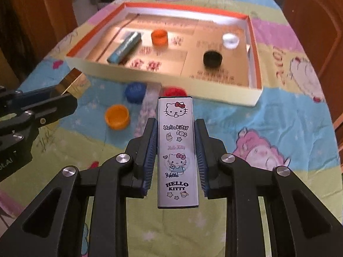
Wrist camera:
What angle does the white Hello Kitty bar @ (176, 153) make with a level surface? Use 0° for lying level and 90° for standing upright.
12°
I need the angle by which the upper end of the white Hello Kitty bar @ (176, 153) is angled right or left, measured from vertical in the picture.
left by 3°
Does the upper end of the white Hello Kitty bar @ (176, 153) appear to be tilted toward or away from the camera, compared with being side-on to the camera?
away
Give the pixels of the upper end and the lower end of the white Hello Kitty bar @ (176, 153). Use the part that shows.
(173, 96) and (179, 208)
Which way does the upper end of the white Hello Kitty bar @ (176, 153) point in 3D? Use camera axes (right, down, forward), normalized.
[-0.04, -0.95, 0.30]
